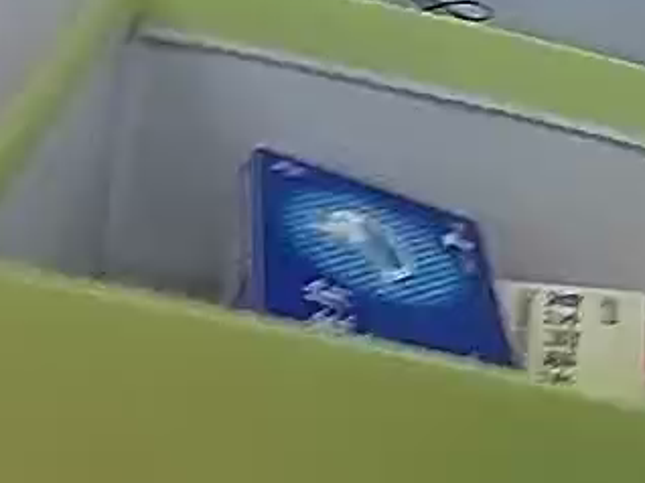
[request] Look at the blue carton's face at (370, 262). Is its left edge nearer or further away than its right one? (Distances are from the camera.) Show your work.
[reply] Normal (right, down, forward): x=0.36, y=-0.82, z=-0.45
Result: nearer
